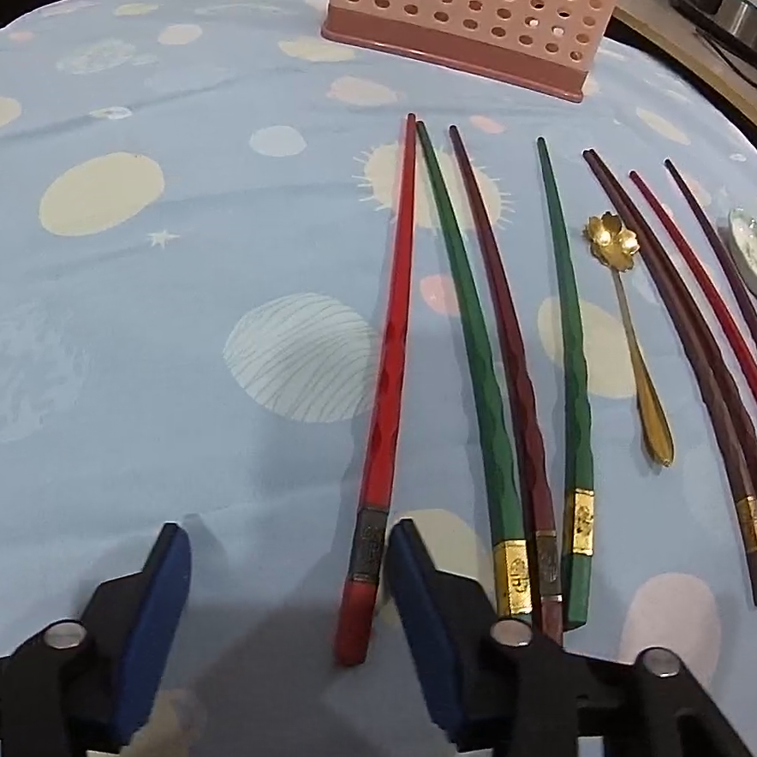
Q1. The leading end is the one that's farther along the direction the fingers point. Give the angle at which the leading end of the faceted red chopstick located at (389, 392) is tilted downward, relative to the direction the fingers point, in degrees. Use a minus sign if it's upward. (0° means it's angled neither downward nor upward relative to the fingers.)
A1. -43

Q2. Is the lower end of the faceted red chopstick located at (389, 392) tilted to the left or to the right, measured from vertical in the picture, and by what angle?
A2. To the left by 7°.

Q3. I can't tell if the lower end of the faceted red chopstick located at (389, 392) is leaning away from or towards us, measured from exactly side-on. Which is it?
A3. Towards us.

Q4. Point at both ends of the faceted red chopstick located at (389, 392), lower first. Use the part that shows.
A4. (347, 668) and (410, 114)

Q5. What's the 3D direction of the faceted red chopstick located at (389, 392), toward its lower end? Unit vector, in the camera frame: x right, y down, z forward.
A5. (-0.10, 0.82, -0.57)

